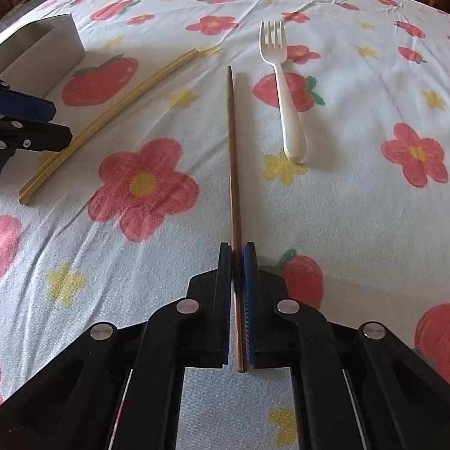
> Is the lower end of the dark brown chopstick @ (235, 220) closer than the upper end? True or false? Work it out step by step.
Ends: lower (241, 372); upper (229, 66)
Axis, upper to lower (right, down, forward): (0.02, 0.89, -0.45)
Result: True.
